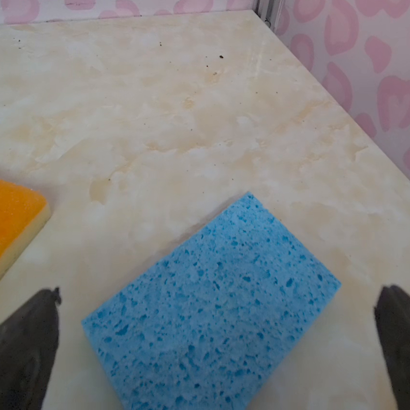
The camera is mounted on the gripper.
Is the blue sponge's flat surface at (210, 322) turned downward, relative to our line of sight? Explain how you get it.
Normal (right, down, forward): (0.09, -0.54, -0.83)
Result: no
